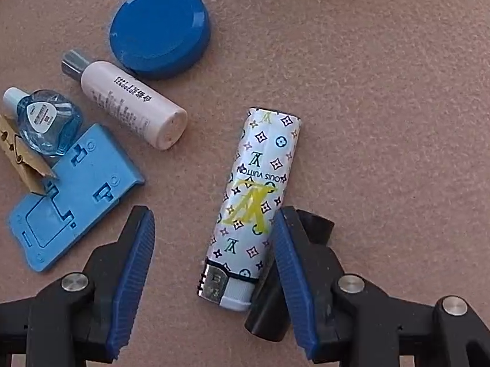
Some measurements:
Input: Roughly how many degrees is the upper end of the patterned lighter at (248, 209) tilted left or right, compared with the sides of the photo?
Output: 17° right
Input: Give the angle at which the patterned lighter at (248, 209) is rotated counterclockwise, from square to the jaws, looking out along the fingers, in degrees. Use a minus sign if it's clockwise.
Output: -19
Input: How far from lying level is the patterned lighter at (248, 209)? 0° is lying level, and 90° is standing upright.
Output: 1°
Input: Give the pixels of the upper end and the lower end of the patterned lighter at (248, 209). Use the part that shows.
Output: (276, 110) and (217, 306)
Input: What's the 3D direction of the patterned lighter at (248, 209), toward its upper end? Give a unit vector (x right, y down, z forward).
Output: x=0.28, y=-0.96, z=0.06
